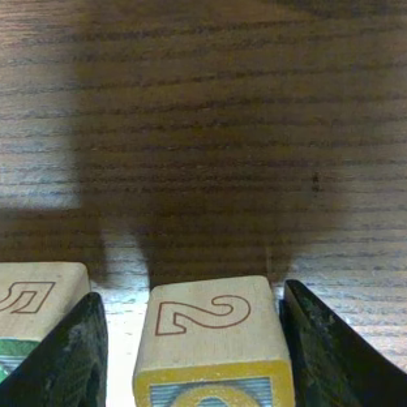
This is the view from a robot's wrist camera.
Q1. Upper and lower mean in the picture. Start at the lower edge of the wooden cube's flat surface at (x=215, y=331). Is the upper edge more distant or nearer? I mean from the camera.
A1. more distant

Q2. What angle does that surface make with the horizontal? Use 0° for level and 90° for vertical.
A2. 90°

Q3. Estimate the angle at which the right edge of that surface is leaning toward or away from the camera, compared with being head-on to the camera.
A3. toward by 4°

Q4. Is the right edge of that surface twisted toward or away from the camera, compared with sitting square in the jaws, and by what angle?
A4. toward by 5°

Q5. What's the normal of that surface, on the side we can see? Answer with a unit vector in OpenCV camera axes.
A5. (-0.06, -0.94, -0.33)

